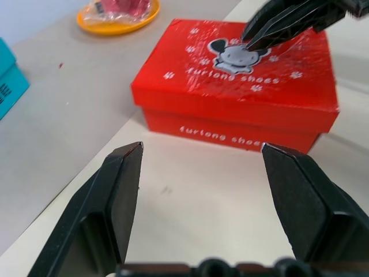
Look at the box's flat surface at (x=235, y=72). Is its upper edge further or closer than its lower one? further
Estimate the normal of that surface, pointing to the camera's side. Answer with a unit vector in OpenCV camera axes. (-0.11, -0.61, -0.78)
